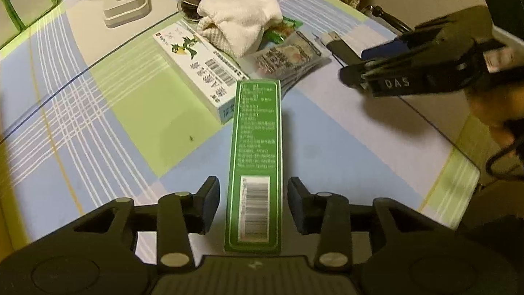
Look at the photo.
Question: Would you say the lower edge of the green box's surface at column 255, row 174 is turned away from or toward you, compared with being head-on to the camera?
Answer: Toward me

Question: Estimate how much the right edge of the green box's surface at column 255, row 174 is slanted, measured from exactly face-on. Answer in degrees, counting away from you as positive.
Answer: 0

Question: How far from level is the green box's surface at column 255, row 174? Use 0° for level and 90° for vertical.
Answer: 2 degrees

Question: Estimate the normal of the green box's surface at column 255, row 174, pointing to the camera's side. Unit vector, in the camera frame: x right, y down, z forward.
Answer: [0.03, -0.45, -0.89]

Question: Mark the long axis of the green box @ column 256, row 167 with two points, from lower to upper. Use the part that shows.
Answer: column 254, row 255 and column 259, row 79

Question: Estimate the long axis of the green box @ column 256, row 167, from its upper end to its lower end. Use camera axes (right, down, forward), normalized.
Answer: [-0.02, 0.89, -0.45]

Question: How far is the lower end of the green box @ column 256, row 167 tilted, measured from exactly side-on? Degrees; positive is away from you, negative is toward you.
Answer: -25

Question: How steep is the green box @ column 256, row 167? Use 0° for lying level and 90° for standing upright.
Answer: 2 degrees

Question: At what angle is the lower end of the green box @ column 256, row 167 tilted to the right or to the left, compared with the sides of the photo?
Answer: 2 degrees to the left

